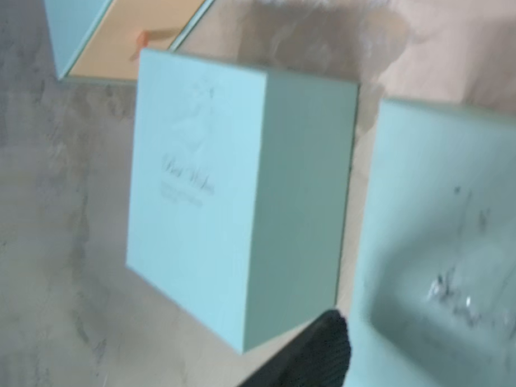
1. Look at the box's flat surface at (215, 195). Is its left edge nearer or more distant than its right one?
More distant
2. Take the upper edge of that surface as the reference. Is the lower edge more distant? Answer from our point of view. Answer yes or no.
Yes
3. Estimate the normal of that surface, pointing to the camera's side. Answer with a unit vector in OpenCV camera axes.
[-0.87, 0.11, -0.47]
